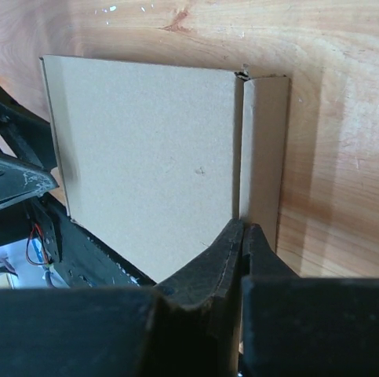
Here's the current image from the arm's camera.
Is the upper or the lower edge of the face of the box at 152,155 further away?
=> lower
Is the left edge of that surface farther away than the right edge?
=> yes
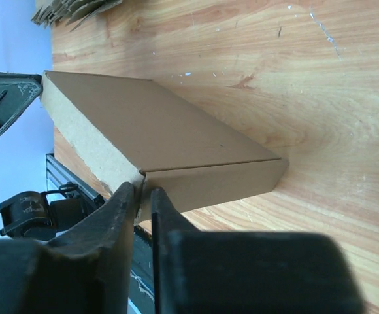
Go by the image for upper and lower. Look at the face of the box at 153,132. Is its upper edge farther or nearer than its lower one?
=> farther
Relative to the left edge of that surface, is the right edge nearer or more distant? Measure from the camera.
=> more distant
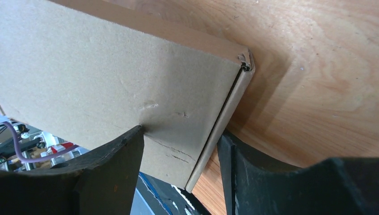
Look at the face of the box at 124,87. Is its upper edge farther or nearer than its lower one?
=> nearer
